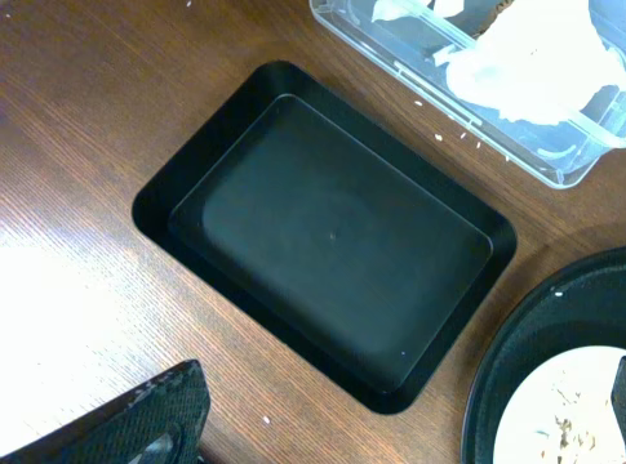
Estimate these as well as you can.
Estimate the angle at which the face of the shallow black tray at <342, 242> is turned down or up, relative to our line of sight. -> 11° up
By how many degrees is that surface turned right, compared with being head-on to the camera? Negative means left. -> -5
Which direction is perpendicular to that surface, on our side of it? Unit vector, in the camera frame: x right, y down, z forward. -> [-0.15, -0.21, -0.97]
